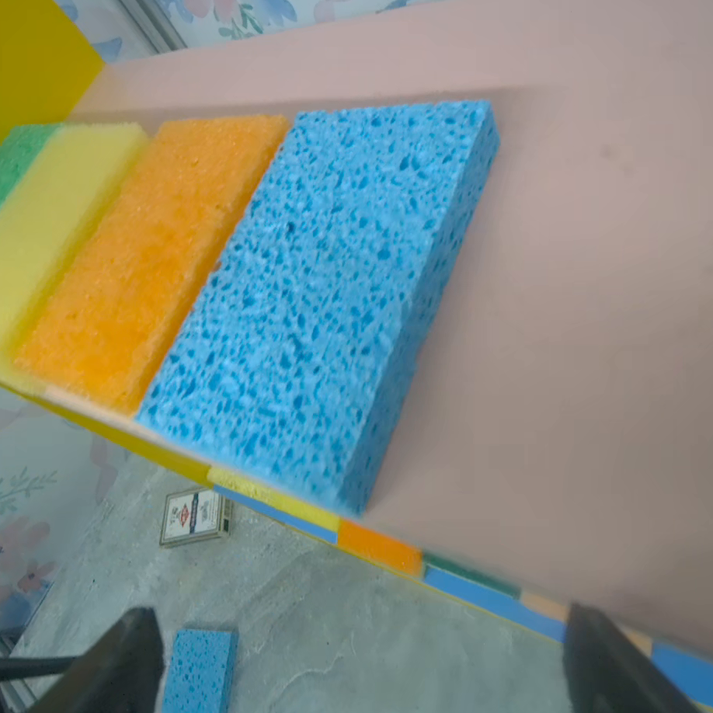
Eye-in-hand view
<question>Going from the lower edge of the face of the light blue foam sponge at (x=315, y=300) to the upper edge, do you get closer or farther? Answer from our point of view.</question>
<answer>Farther.</answer>
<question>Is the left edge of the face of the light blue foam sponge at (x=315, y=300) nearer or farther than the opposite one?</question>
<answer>Farther.</answer>
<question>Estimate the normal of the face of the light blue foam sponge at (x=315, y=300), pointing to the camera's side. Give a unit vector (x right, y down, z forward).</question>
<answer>x=-0.40, y=-0.46, z=-0.79</answer>
